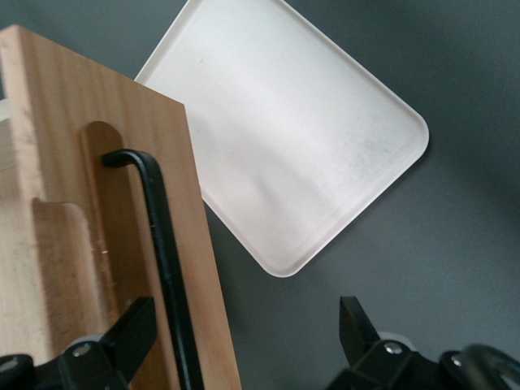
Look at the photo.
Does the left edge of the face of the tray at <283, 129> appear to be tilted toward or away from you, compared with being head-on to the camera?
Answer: away
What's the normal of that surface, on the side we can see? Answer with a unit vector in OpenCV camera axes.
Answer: (-0.37, 0.05, -0.93)
